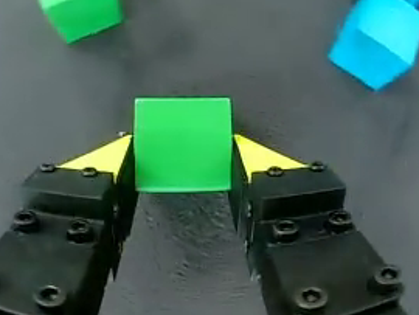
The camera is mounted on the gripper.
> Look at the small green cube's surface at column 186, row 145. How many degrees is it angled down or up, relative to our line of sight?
Up by 2 deg.
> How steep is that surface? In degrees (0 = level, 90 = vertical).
7 deg.
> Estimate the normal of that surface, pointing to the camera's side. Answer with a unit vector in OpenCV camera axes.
x=0.14, y=0.01, z=-0.99
